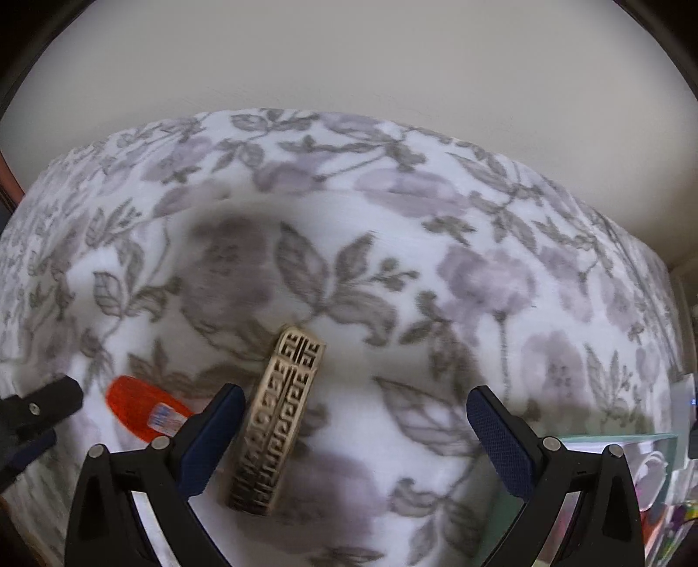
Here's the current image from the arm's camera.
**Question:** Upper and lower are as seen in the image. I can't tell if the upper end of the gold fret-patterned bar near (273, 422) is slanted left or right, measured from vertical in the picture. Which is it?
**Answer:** right

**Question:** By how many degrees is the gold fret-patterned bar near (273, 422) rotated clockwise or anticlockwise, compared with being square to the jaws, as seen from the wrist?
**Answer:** 21° clockwise

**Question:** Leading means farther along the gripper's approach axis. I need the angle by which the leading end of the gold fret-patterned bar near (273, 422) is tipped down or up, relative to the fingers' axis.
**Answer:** 51° up

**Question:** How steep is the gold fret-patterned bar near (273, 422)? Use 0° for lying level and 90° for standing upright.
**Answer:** 1°

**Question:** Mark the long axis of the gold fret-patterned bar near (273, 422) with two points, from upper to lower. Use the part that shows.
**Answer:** (305, 331) and (245, 513)

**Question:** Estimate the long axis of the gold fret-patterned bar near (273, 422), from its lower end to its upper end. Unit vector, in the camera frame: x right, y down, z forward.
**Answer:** [0.29, -0.84, 0.46]

